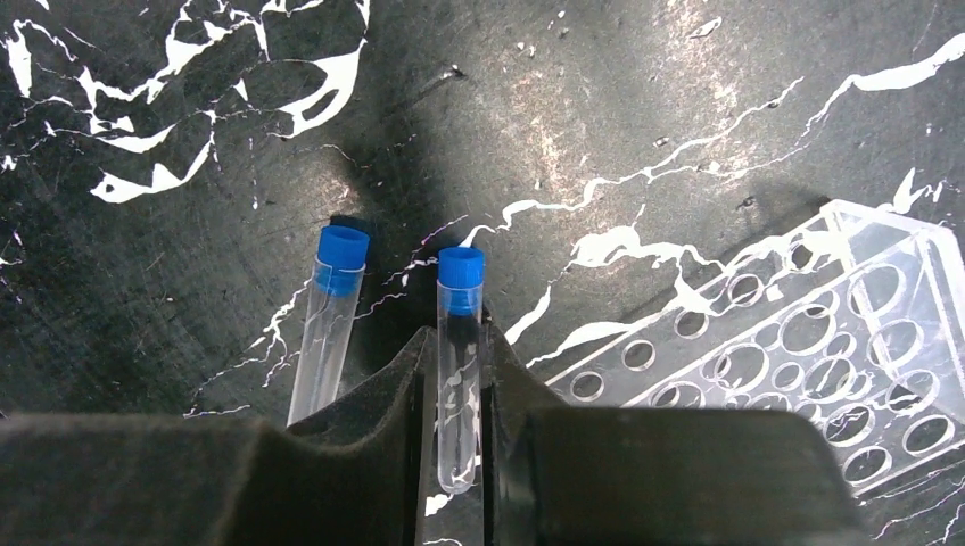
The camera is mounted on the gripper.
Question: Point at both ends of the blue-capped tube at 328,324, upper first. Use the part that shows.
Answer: 347,228 and 308,427

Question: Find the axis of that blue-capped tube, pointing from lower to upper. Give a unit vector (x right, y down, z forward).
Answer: [0.29, -0.88, -0.37]

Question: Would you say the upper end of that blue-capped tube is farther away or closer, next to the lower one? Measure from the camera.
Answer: closer

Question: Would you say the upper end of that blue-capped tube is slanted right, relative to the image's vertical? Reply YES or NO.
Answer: YES

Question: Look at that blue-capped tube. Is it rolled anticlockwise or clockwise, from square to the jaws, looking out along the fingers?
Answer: clockwise

